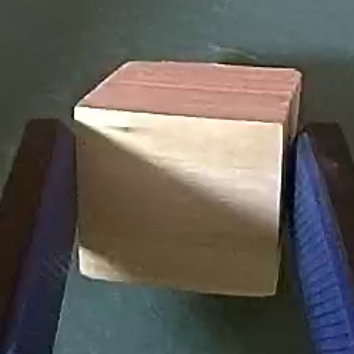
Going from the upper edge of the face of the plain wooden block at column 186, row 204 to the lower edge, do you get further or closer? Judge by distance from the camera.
further
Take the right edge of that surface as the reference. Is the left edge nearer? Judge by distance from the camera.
nope
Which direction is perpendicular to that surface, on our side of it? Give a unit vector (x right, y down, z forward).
[-0.16, 0.42, -0.89]
